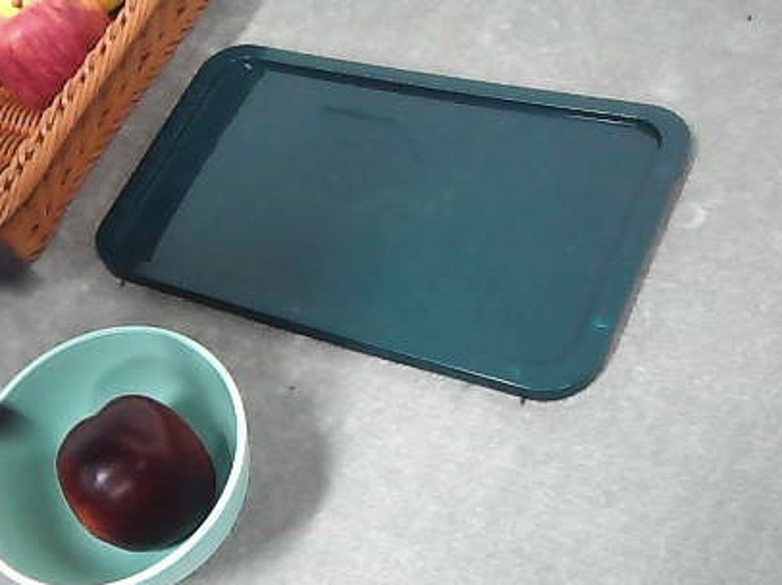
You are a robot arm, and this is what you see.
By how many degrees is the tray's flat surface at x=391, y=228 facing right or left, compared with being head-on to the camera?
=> left by 10°
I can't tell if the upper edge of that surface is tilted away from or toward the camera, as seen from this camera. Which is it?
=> away
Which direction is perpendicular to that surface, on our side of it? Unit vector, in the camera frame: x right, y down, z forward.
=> x=-0.14, y=-0.59, z=-0.80
